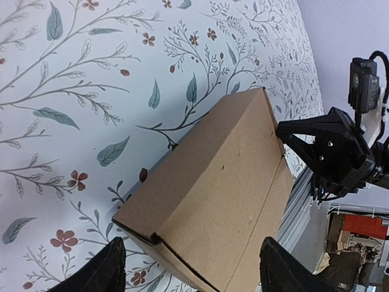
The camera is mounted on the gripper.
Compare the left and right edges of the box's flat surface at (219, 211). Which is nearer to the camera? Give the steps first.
Normal (right, down, forward): [0.72, -0.07, -0.69]
Result: the left edge

